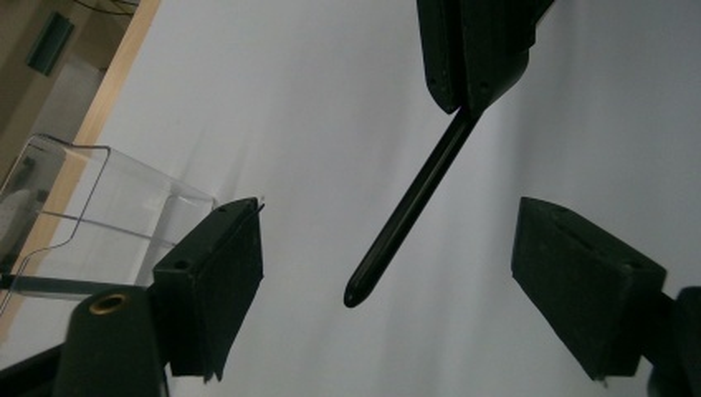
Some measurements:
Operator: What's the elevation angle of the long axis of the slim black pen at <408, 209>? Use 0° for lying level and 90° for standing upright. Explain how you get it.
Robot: Ends: lower <347, 306>; upper <470, 109>
Axis, upper to lower (right, down, forward): (-0.54, 0.81, -0.24)
Up: (-0.41, -0.34, -0.85)
Result: 9°
